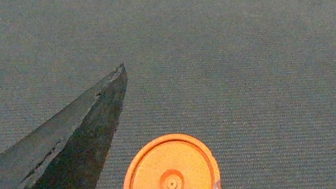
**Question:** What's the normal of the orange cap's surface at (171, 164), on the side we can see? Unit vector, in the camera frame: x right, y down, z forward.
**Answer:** (-0.13, -0.48, -0.87)

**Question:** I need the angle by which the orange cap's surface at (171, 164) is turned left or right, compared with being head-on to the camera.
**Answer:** 7° left

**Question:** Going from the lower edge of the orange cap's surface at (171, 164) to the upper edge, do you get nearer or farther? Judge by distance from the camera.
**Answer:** Farther

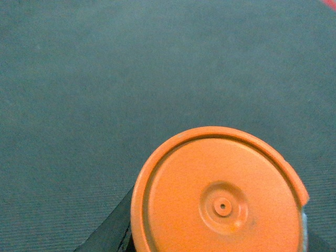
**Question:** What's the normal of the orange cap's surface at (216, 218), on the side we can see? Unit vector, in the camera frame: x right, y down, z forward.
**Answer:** (-0.03, -0.26, -0.96)

